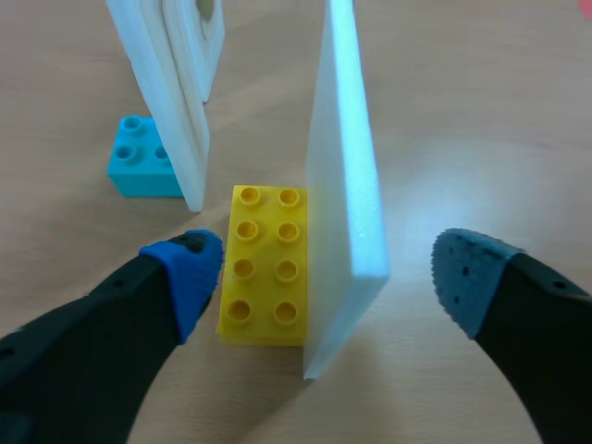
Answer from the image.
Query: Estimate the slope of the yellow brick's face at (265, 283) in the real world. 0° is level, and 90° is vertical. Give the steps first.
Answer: Normal (right, down, forward): [0.06, -0.44, -0.89]
Up: [0.07, -0.45, -0.89]
Result: 1 degree
